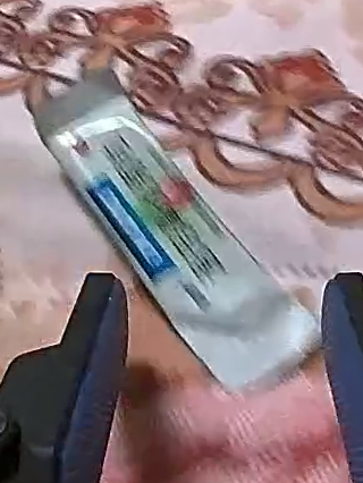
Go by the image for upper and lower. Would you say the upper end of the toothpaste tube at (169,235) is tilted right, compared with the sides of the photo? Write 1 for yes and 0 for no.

0

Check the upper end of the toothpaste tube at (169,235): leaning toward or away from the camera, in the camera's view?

away from the camera

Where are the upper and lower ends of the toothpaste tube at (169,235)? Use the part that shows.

(63,89) and (278,378)

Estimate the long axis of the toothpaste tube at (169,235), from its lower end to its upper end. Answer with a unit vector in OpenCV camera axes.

(-0.57, -0.76, 0.31)

